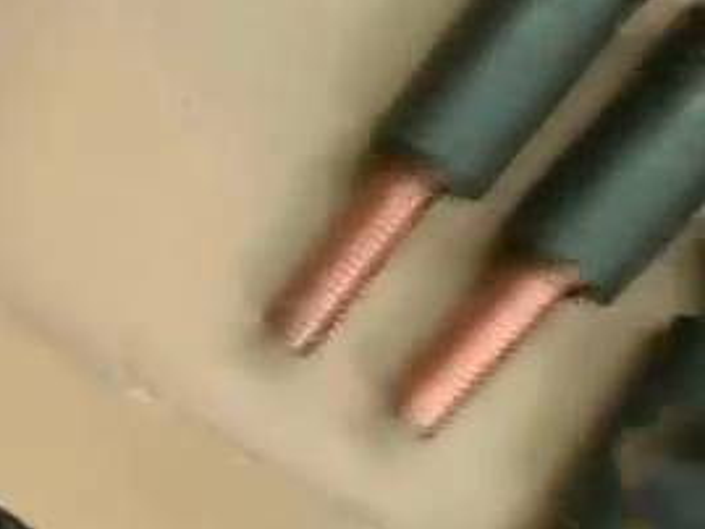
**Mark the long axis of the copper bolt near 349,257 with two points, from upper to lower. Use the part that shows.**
417,165 and 283,345

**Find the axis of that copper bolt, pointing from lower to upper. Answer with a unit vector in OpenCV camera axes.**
x=0.57, y=-0.82, z=0.00

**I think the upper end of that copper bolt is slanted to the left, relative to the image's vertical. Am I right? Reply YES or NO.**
NO

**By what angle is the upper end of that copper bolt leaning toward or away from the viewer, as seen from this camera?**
0°.

